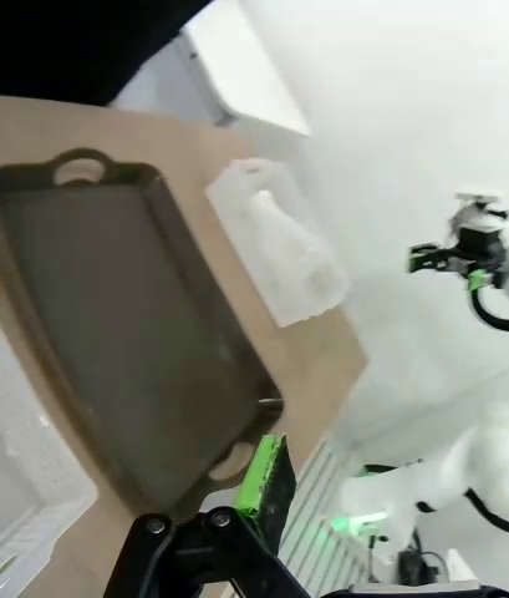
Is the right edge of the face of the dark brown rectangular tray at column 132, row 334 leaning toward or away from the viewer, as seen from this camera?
Away
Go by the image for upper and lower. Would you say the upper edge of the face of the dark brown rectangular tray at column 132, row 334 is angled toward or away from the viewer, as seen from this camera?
Away
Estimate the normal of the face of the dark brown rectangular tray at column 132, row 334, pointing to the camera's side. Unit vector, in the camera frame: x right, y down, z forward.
(0.74, -0.45, -0.50)
